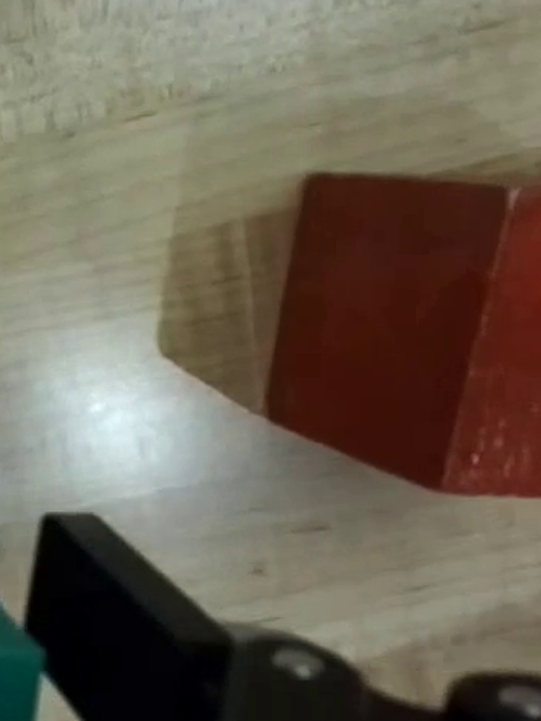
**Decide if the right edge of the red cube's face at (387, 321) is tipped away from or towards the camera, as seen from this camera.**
Towards

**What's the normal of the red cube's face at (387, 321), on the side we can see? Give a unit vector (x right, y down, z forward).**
x=-0.85, y=-0.04, z=-0.53

